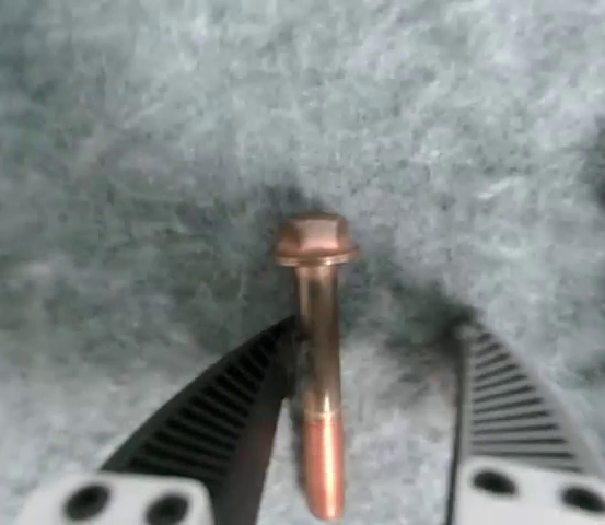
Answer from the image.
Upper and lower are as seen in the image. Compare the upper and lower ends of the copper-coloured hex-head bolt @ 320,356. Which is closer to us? the upper end
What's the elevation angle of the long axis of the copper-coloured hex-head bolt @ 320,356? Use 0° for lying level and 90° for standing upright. 6 degrees
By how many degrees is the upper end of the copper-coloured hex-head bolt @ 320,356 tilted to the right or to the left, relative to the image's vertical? to the left by 3 degrees
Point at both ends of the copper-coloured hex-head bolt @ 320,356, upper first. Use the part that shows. 313,212 and 327,520
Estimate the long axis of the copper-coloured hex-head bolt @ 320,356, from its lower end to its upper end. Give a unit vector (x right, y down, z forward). (-0.05, -0.97, -0.24)
